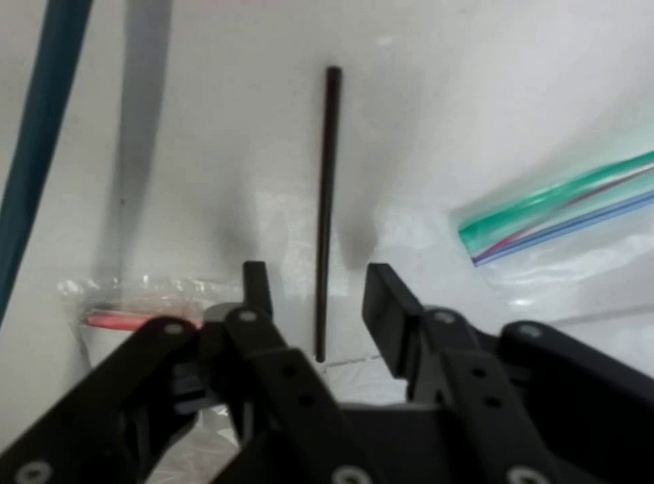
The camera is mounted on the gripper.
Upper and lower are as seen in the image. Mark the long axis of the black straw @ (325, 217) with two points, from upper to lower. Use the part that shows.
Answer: (333, 66) and (317, 362)
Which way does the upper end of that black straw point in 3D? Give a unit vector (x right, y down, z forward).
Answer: x=0.04, y=-0.79, z=-0.61
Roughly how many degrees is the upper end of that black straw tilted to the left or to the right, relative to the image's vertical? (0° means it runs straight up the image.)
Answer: to the right by 3°
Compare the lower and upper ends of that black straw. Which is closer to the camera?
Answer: the upper end
